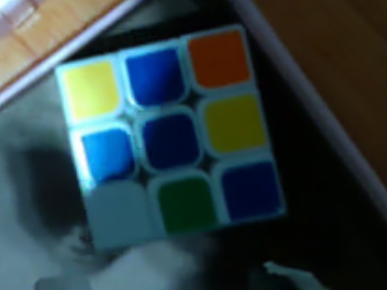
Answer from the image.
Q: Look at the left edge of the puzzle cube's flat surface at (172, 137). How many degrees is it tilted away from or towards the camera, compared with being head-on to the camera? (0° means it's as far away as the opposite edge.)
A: towards by 5 degrees
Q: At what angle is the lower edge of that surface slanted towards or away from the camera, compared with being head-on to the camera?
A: away by 4 degrees
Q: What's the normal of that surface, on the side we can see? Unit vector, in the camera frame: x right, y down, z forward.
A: (0.12, 0.08, -0.99)
